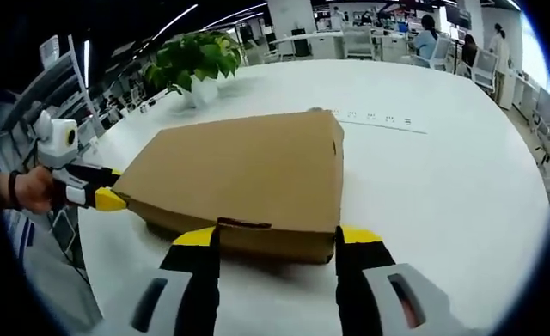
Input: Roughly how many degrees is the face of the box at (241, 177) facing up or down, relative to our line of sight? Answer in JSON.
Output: {"direction": "up", "degrees": 45}
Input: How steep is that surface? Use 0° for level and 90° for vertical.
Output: 0°.
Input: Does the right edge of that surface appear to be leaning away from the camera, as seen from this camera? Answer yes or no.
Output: No.
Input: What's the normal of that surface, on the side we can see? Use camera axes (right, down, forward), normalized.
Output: x=-0.21, y=-0.70, z=-0.68
